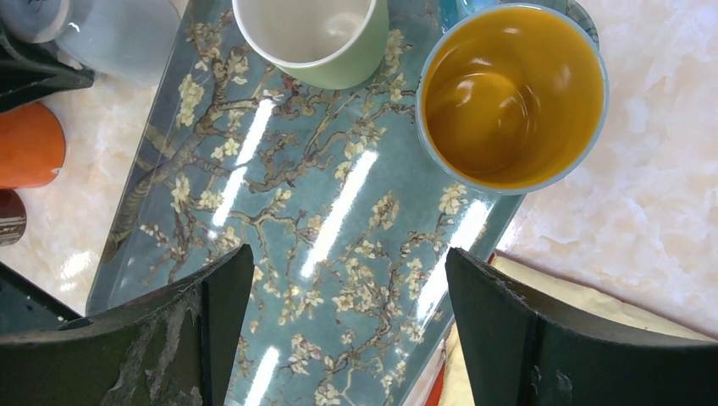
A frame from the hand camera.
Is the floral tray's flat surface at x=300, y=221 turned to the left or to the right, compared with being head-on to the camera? To the left.
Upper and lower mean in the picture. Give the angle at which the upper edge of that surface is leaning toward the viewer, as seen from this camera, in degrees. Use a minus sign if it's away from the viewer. 10
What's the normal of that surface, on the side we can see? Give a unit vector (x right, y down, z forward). x=-0.20, y=0.11, z=-0.97
